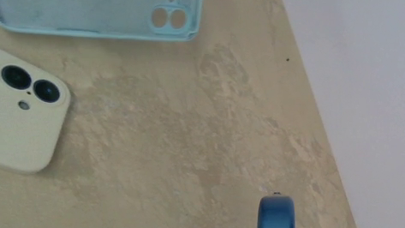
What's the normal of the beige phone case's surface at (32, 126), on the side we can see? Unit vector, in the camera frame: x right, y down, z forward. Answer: [0.63, -0.29, -0.72]
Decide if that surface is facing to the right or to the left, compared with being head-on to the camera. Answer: to the right
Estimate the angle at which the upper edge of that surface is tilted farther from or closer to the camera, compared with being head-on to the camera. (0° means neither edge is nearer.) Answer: farther from the camera by 16 deg
